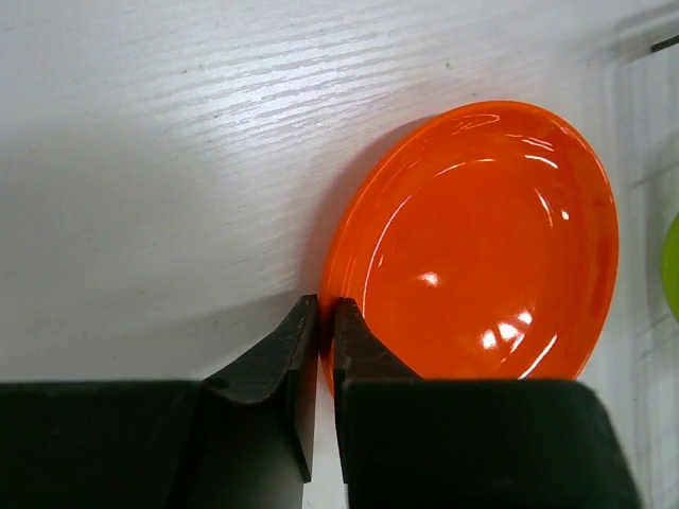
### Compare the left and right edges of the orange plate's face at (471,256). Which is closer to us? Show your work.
Normal (right, down, forward): (0.36, 0.22, -0.91)
Result: The left edge.

